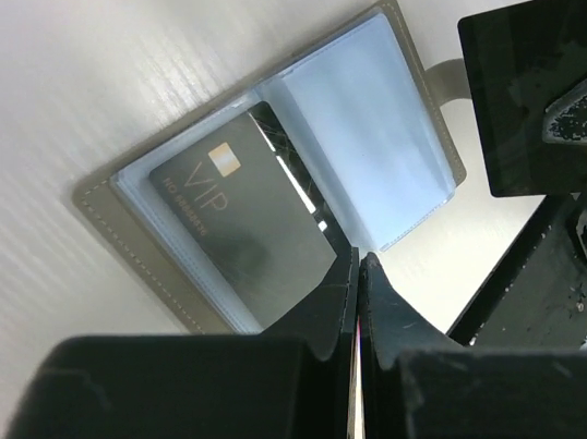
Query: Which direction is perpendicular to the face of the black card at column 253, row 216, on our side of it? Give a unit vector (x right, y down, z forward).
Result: x=0.45, y=0.10, z=-0.89
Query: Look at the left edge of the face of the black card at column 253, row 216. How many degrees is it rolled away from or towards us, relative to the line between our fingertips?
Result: 36° towards
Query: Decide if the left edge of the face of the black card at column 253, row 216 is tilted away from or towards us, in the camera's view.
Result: towards
